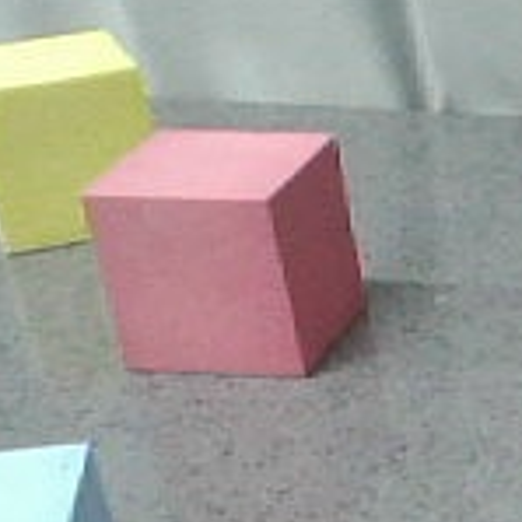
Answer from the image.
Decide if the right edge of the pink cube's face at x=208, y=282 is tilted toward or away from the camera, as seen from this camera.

Toward

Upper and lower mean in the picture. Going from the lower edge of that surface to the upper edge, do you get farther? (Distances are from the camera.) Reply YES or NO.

NO

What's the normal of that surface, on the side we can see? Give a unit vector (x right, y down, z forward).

(-0.36, 0.40, -0.84)

